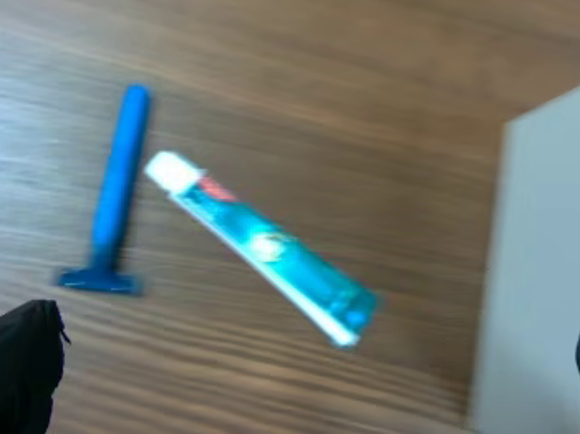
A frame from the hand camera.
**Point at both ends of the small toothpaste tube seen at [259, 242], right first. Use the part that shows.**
[366, 328] and [153, 157]

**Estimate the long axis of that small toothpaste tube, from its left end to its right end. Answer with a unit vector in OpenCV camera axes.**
(0.77, 0.62, 0.13)

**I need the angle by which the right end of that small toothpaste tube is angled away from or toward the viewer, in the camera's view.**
7° away

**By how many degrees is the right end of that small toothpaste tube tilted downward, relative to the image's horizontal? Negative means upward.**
39

